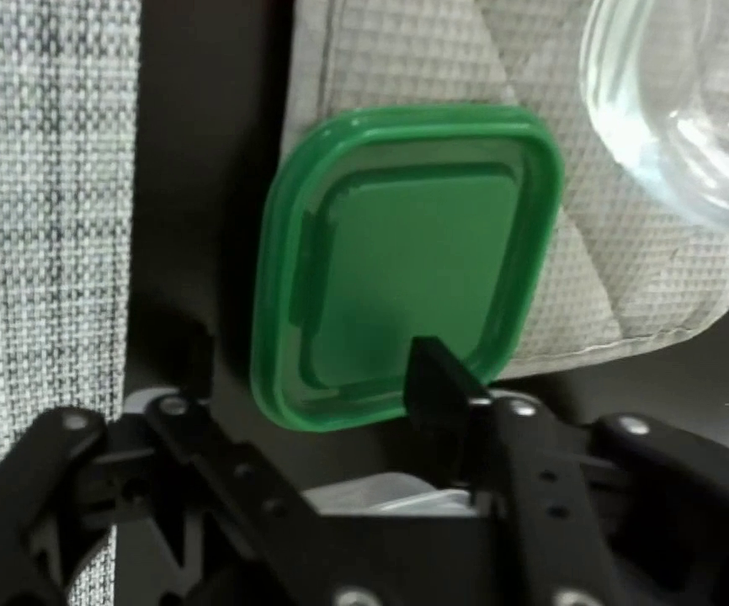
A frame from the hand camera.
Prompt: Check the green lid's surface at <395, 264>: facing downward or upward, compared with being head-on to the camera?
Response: Down.

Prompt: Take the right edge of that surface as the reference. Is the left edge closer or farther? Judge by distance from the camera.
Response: Closer.

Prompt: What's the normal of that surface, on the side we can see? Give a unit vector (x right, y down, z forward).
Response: [0.55, 0.40, -0.73]

